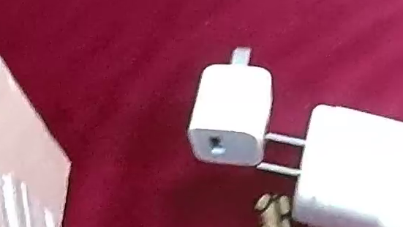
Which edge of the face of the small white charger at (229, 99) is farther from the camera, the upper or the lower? Upper
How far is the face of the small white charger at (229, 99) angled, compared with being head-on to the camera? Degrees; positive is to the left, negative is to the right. 4
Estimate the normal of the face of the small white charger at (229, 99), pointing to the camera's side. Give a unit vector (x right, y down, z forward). x=-0.12, y=-0.53, z=-0.84
